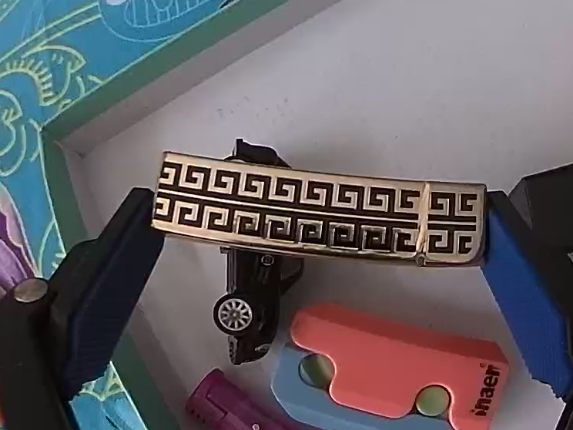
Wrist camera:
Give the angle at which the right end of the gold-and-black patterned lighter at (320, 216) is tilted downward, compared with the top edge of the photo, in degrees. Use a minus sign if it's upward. 6
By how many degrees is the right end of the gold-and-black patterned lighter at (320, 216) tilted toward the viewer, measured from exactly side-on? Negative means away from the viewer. 0
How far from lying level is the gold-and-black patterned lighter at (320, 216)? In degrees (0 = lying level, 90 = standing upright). 6 deg
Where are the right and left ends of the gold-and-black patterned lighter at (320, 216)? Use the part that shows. (487, 228) and (154, 191)
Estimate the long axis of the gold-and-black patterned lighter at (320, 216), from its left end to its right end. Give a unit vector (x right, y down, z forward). (0.99, 0.12, -0.08)
